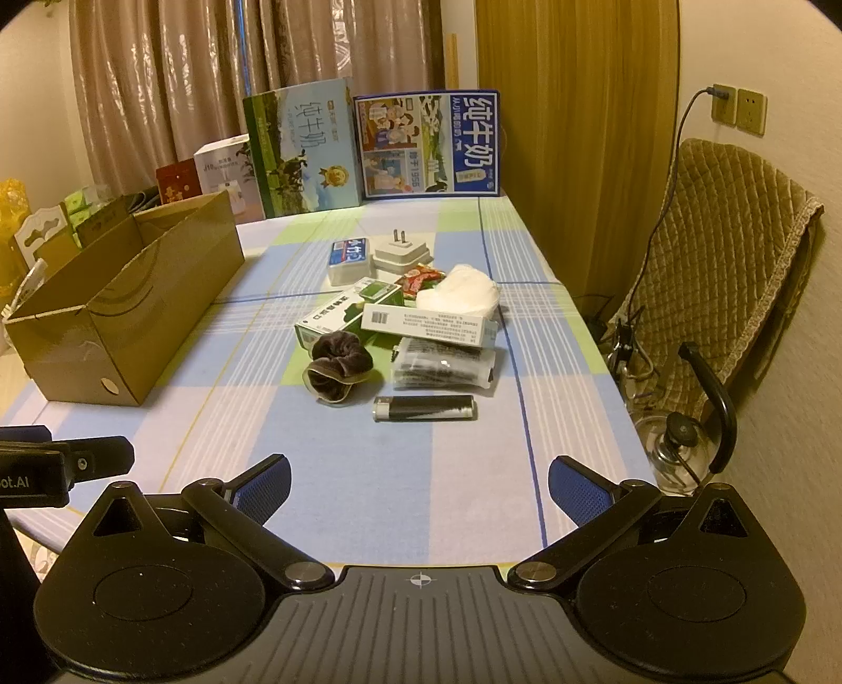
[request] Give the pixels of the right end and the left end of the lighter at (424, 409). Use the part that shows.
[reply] (477, 407) and (372, 409)
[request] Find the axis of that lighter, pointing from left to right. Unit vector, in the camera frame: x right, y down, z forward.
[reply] [1.00, -0.03, -0.08]
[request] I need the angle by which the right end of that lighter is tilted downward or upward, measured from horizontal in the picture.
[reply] 1° up
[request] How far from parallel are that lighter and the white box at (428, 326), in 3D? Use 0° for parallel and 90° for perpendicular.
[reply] 26°
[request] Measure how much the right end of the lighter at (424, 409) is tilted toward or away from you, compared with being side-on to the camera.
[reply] 4° toward
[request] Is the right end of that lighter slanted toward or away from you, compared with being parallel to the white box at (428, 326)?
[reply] away
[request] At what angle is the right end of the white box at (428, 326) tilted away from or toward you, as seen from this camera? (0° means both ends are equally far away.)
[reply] 28° toward
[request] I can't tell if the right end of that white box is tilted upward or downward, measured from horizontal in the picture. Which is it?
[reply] down
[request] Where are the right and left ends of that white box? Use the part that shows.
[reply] (496, 337) and (360, 315)
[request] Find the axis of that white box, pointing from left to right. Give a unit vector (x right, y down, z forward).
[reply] [0.87, 0.16, -0.47]
